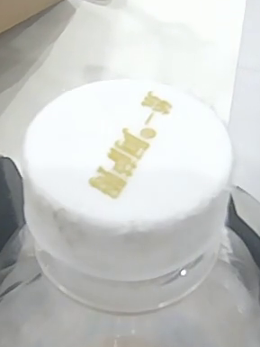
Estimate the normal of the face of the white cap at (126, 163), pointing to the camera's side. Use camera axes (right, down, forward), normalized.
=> (0.03, -0.61, -0.79)
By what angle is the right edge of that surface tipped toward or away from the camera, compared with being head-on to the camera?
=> 2° away
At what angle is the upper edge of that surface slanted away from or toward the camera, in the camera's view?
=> 39° away
